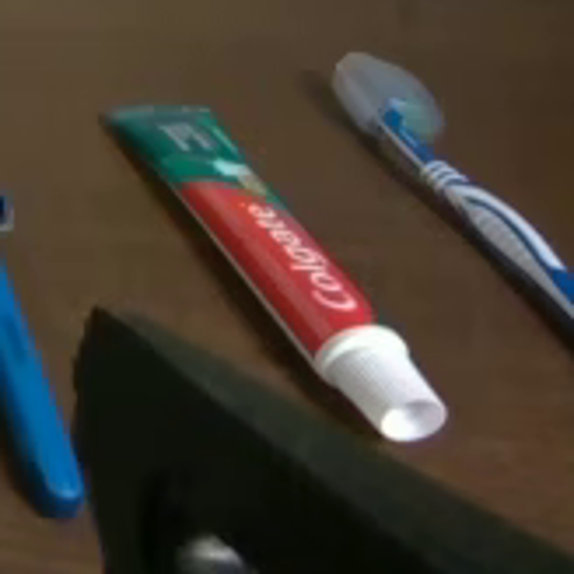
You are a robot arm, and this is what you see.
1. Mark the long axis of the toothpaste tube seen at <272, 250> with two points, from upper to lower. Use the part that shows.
<142, 94> and <427, 434>
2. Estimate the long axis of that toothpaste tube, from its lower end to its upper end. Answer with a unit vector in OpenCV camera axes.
(-0.41, -0.62, 0.67)
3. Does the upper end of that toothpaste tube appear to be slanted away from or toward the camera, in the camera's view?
away
